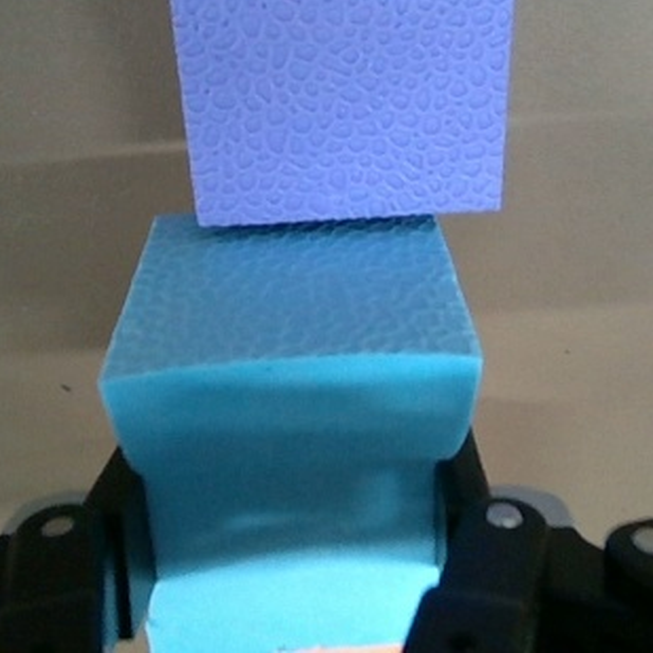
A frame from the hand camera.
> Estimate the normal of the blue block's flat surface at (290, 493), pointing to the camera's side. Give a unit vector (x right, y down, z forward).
[0.02, 0.54, -0.84]
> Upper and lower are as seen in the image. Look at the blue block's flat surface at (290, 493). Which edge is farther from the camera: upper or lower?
lower
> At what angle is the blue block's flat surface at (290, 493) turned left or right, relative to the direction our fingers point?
right by 3 degrees
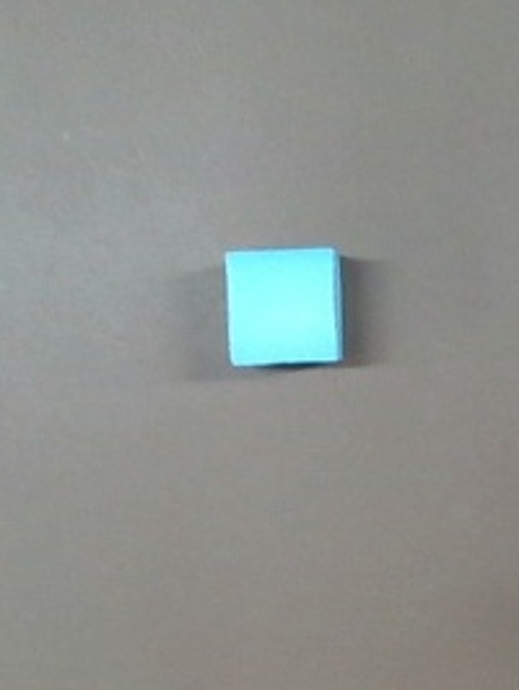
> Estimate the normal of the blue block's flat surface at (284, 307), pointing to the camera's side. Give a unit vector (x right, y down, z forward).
[-0.07, -0.01, -1.00]
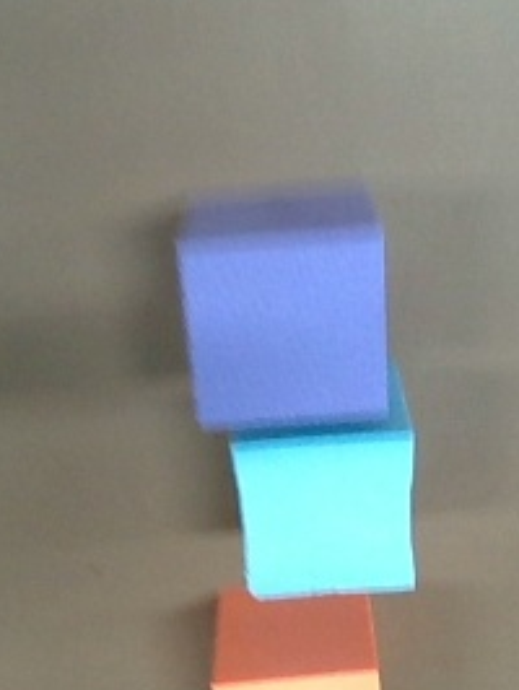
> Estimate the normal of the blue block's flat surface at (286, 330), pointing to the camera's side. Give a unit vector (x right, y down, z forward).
[-0.04, 0.41, -0.91]
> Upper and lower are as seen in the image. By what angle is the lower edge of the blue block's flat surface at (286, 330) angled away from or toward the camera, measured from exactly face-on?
away by 23 degrees
